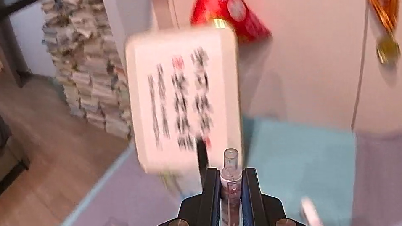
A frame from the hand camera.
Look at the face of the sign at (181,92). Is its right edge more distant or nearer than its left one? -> nearer
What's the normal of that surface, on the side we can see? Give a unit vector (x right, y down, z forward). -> x=-0.28, y=0.20, z=-0.94
